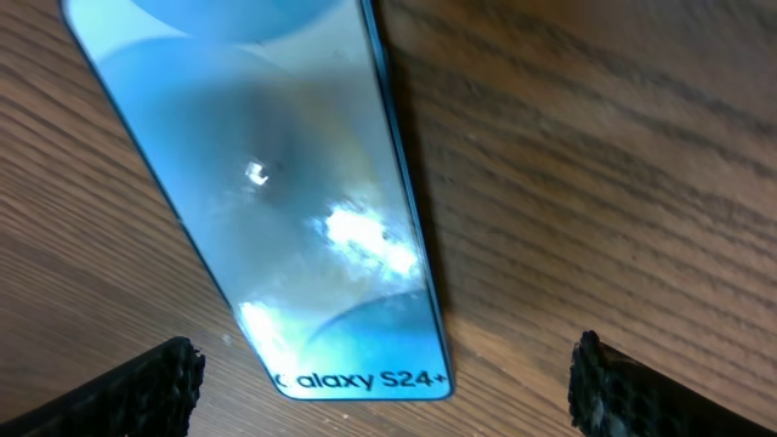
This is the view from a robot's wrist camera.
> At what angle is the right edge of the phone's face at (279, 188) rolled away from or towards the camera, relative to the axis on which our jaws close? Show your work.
Normal (right, down, forward): x=-0.15, y=0.52, z=-0.84
Line between the fingertips: x=1.00, y=0.01, z=0.00
Result: 8° towards
